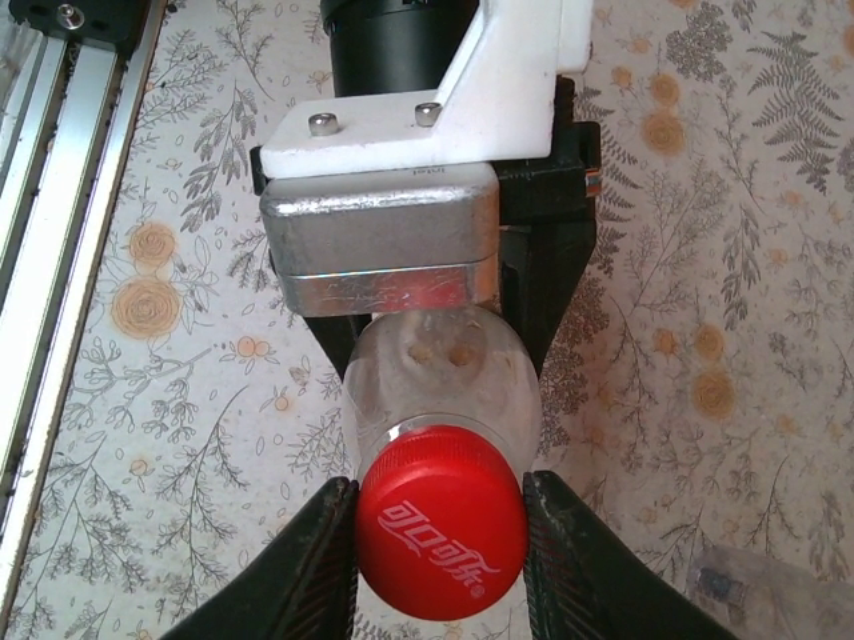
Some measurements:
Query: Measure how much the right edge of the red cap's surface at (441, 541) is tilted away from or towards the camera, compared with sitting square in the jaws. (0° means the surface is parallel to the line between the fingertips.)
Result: 0 deg
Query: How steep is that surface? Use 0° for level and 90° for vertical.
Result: 28 deg
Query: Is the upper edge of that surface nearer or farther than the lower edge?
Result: nearer
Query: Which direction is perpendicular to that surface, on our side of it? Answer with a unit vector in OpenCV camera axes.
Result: x=-0.01, y=0.27, z=-0.96
